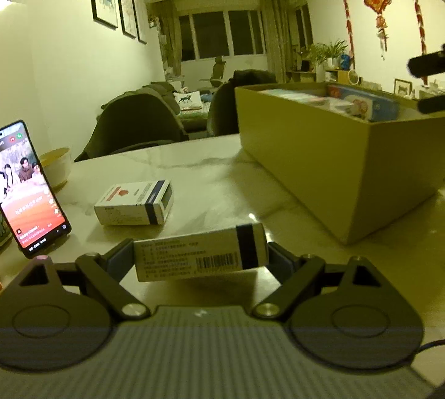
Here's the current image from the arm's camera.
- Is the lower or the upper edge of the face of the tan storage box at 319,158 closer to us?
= Upper
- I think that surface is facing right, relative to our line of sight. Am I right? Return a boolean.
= False
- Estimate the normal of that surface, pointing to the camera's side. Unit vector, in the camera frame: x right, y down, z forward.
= (-0.95, 0.25, -0.17)
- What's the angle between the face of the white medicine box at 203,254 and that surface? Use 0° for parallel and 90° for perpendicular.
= 79°
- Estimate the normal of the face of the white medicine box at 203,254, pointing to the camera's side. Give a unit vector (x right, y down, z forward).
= (-0.04, -0.08, -1.00)
